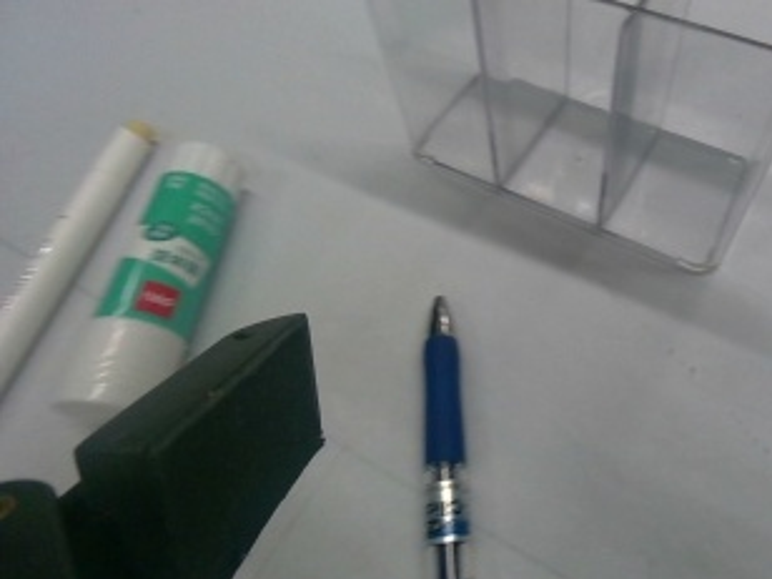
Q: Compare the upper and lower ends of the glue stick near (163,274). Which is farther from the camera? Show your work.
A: Ends: lower (102,410); upper (219,150)
Axis, upper to lower (right, down, forward): x=-0.16, y=0.85, z=-0.50
Result: Upper.
